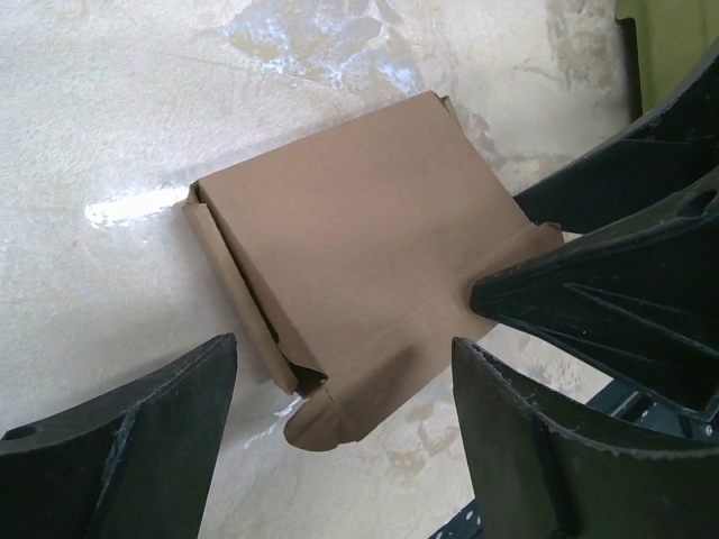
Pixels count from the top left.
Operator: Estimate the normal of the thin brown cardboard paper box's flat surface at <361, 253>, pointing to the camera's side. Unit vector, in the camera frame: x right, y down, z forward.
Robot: x=0.33, y=-0.33, z=-0.88
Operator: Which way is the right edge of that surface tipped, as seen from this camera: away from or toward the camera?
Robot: away from the camera
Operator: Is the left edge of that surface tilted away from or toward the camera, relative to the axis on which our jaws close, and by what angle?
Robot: toward the camera by 19°
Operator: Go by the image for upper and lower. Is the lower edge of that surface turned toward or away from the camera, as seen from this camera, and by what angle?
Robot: toward the camera by 23°
